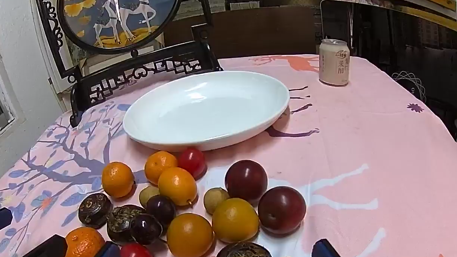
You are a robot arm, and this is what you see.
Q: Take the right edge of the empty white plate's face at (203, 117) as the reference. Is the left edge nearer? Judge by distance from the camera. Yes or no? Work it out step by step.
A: Normal (right, down, forward): (-0.14, -0.84, -0.52)
Result: No
